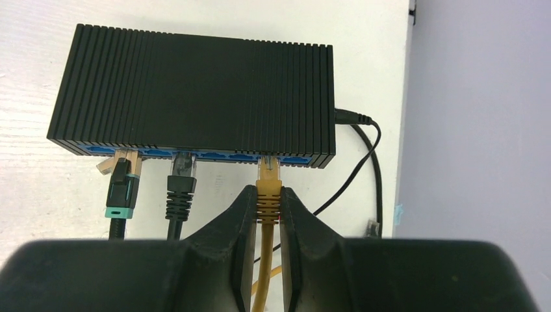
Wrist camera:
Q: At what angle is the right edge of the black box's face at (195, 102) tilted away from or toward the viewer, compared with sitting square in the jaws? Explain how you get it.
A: Normal (right, down, forward): [0.12, -0.19, -0.97]
Line between the fingertips: [1.00, 0.00, 0.01]
Result: 6° away
